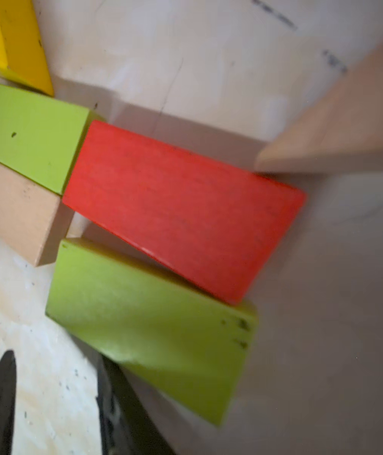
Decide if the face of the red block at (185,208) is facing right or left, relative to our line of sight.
left
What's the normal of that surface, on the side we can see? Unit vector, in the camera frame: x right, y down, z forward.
[-0.15, 0.04, -0.99]
